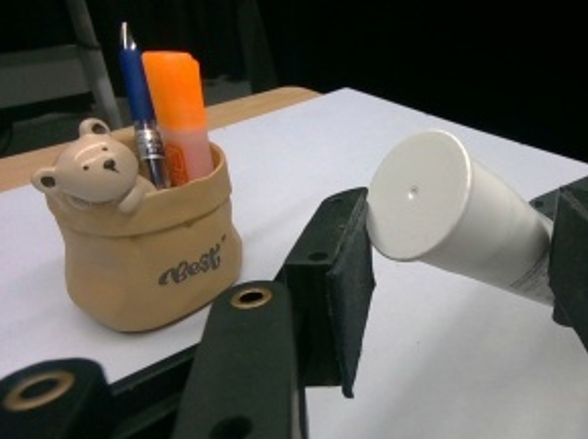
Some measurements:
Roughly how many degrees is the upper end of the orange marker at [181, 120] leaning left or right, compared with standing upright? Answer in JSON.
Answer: {"direction": "right", "degrees": 1}
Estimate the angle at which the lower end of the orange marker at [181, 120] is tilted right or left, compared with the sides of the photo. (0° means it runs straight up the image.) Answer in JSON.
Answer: {"direction": "right", "degrees": 10}
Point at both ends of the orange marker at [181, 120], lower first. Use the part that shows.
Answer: [193, 184] and [169, 51]
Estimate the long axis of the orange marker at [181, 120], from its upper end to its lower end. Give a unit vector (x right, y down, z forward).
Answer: x=0.08, y=0.95, z=0.31
